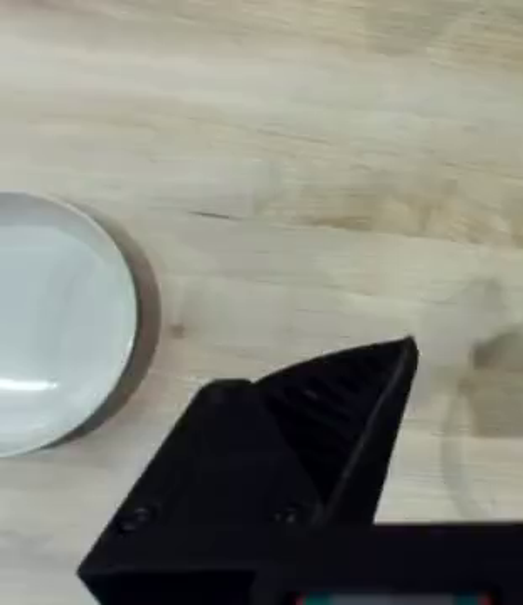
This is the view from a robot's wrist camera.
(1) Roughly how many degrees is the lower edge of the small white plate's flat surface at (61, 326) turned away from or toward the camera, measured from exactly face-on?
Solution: 4 degrees toward the camera
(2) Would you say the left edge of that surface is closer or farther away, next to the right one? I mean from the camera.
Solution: farther away
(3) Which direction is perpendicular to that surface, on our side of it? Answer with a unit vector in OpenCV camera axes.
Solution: x=-0.35, y=-0.08, z=-0.93
